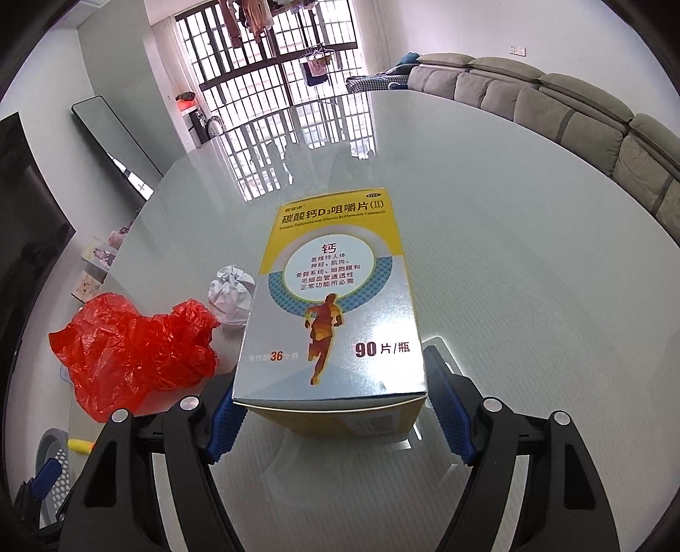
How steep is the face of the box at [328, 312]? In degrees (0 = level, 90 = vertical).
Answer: 2°
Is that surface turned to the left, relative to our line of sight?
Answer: yep
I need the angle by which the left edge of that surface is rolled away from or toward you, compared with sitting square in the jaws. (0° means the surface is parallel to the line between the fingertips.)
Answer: away from me by 11°
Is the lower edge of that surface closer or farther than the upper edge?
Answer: closer
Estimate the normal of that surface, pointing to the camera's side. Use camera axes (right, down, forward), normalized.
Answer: x=-0.19, y=-0.64, z=-0.75
